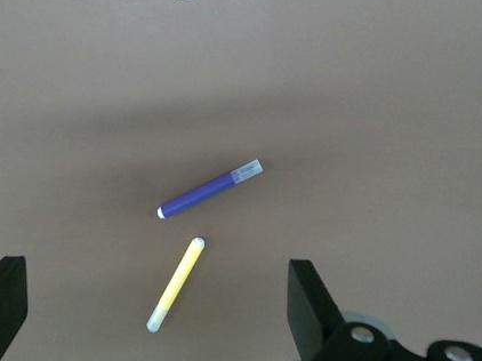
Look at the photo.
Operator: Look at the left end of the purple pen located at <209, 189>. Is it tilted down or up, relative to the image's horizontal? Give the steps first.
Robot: Ends: left <157, 214>; right <261, 165>
Result: down
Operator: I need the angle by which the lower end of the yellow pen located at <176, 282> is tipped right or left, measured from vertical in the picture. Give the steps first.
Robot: Ends: lower <150, 331>; upper <200, 237>
Result: left by 29 degrees
